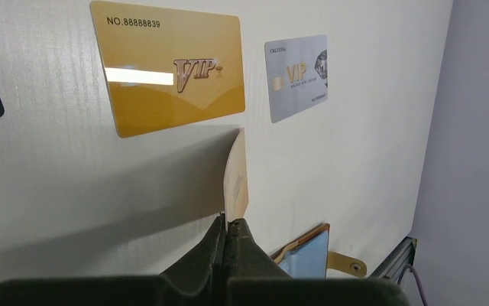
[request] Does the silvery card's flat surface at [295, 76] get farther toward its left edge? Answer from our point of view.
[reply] No
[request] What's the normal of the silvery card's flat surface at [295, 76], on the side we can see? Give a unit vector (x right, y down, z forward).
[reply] [0.75, 0.11, -0.65]
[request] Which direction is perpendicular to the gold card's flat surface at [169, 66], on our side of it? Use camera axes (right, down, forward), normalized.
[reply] [0.75, 0.11, -0.65]
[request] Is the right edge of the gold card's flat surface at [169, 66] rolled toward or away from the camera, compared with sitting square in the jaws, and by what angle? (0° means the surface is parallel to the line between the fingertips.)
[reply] Away from the camera by 49°
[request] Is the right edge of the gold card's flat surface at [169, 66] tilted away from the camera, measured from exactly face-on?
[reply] Yes
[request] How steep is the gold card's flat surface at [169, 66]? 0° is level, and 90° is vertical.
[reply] 0°
